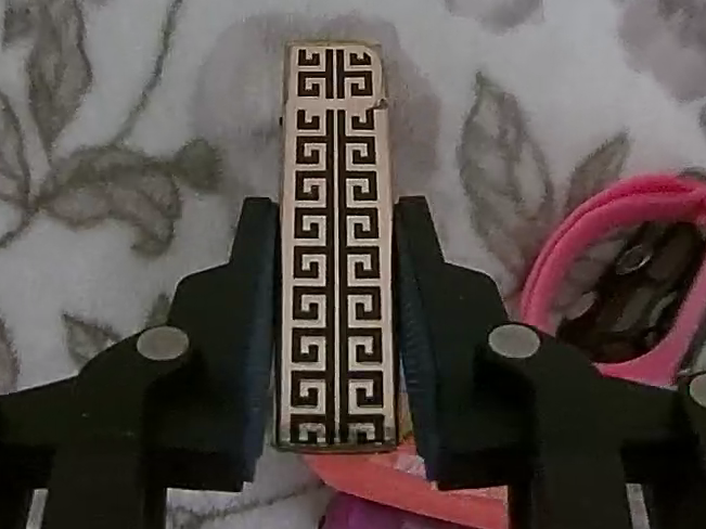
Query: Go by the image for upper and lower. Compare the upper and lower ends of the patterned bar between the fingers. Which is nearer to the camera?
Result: Lower.
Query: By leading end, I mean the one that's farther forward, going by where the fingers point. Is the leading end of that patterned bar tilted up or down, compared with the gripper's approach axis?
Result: Up.
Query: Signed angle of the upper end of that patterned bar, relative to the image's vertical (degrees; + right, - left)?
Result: 0
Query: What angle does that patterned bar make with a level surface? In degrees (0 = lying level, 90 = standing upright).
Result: 20°.
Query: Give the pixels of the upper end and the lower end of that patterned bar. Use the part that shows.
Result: <334, 42> and <338, 451>
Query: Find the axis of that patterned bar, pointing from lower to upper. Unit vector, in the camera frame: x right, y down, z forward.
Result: [-0.02, -0.96, 0.29]
